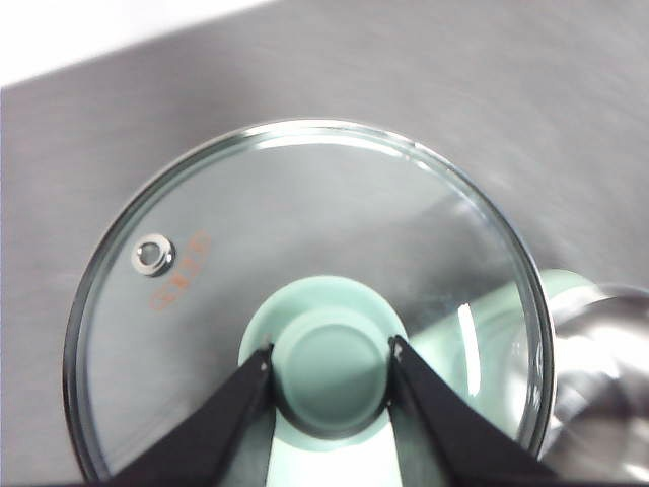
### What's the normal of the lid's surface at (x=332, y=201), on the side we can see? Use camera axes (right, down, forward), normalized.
x=0.08, y=-0.07, z=-0.99

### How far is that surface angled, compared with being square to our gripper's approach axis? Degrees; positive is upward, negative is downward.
25

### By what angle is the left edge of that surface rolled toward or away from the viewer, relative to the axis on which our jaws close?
6° toward the viewer

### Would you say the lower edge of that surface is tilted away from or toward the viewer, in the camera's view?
Toward the viewer

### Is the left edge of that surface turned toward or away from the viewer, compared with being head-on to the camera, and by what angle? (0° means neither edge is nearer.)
6° toward the viewer

